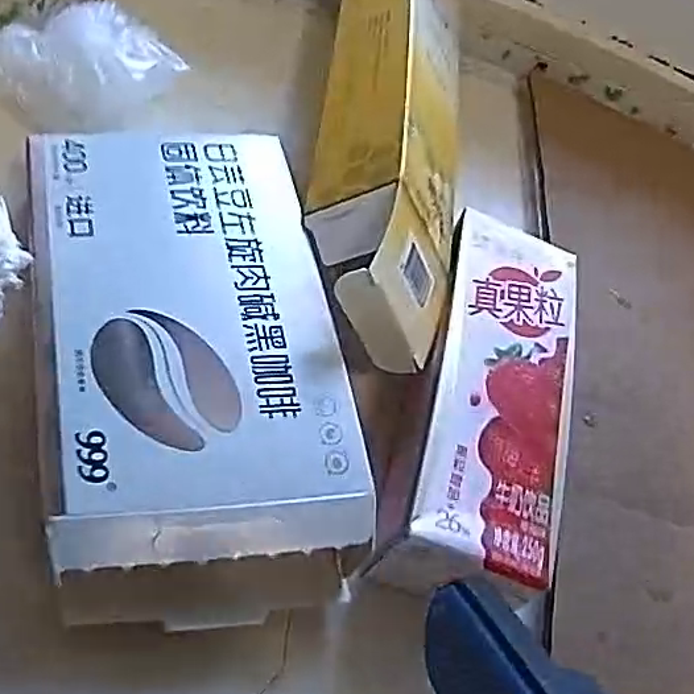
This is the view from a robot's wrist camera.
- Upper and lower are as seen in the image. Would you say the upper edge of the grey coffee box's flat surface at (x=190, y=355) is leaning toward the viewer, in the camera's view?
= no
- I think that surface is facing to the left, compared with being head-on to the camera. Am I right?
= no
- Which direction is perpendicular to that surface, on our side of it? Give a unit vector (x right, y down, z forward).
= x=0.32, y=-0.50, z=-0.80
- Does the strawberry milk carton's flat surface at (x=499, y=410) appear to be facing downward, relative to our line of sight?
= no
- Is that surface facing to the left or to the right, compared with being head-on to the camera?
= to the right
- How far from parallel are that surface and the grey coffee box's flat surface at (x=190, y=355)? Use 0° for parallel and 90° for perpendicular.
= 1 deg
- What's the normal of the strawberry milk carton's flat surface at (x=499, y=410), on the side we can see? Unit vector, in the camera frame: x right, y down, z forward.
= x=0.33, y=-0.50, z=-0.80
